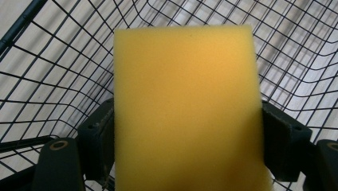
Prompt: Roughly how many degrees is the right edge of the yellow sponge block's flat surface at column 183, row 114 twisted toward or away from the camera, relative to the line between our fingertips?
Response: away from the camera by 1°

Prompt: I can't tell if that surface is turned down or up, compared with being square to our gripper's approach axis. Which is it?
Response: up

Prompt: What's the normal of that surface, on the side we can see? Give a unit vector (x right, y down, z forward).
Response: (0.02, -0.07, -1.00)

